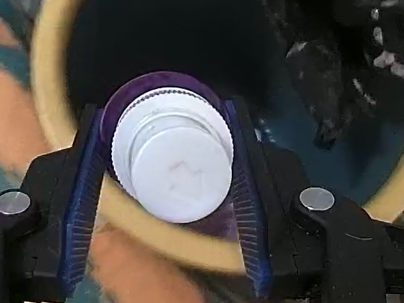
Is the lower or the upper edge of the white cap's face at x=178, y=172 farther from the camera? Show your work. Normal (right, down, forward): x=0.10, y=0.19, z=-0.98
Result: The lower edge.
